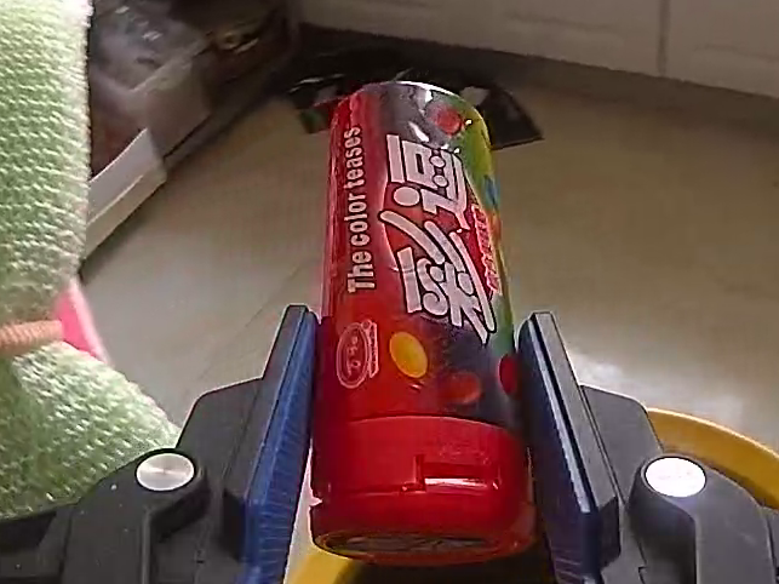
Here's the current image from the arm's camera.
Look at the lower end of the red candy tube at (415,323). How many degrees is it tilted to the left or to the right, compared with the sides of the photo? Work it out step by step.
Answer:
Ends: lower (415,564); upper (416,79)
Result: 0 deg
